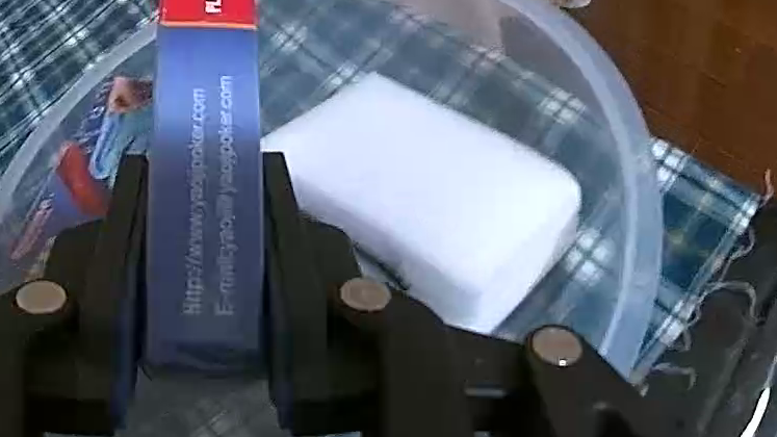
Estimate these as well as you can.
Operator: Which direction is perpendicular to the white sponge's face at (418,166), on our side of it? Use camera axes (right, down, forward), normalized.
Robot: (-0.12, -0.62, -0.77)
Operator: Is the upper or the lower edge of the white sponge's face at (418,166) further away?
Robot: the upper edge
